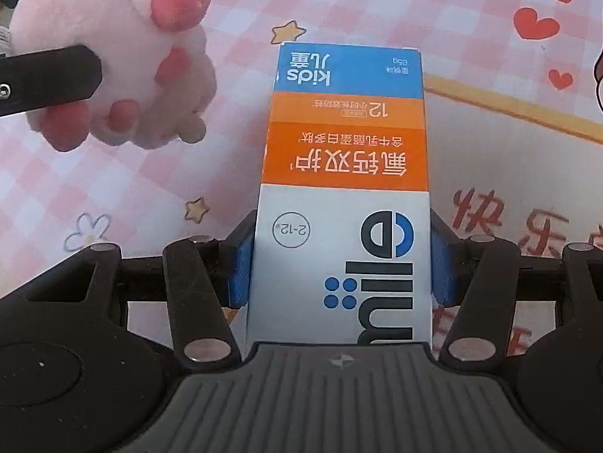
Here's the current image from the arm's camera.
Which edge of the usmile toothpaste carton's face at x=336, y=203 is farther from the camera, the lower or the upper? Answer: the upper edge
